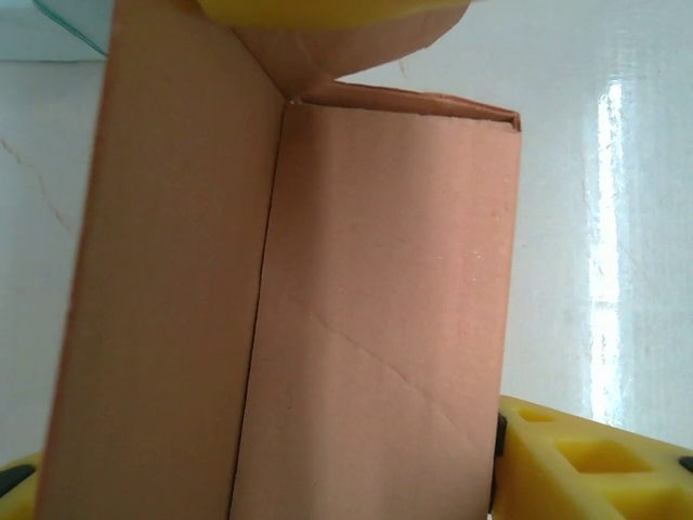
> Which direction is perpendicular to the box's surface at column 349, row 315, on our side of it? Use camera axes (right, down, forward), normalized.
(-0.12, -0.07, -0.99)
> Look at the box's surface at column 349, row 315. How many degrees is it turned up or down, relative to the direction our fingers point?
up by 30 deg
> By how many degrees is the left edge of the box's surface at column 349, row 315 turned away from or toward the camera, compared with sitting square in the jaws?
away by 6 deg
